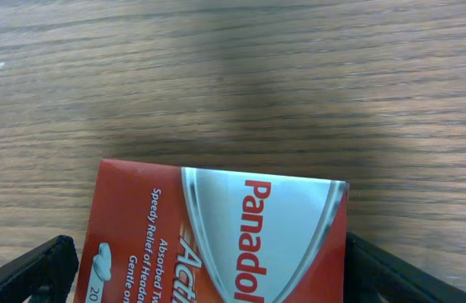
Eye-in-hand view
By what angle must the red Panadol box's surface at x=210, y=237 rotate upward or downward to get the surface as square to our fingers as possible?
turn it down by 35 degrees
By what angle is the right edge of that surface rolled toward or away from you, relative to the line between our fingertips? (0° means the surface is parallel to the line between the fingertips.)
toward by 10 degrees
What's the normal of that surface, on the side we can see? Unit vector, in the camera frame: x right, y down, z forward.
(-0.04, -0.15, -0.99)
